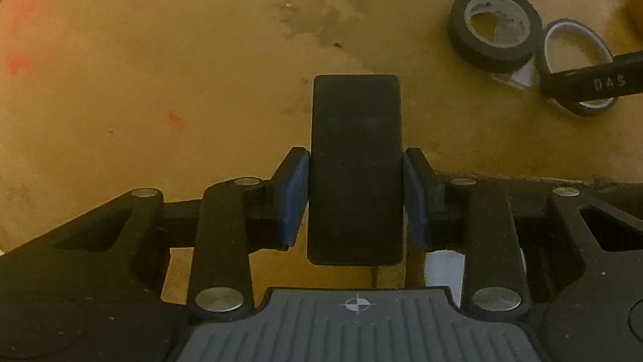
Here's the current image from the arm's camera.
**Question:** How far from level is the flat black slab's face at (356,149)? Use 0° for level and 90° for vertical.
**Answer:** 11°

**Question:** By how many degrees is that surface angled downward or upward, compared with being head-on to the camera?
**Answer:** 17° up

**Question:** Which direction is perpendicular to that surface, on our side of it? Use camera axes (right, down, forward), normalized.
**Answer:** [-0.04, -0.22, -0.97]

